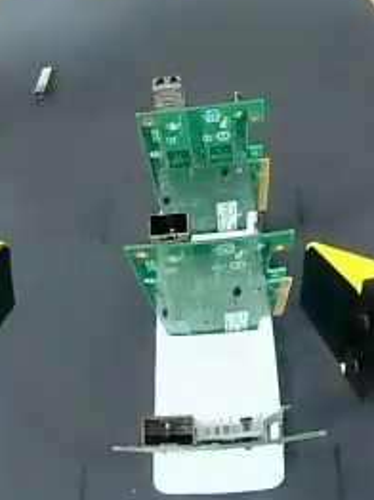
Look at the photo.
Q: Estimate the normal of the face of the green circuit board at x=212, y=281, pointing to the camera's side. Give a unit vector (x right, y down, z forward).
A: x=0.02, y=0.88, z=-0.48
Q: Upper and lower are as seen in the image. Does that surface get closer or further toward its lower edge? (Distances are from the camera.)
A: Further
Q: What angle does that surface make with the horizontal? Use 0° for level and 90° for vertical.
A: 89 degrees
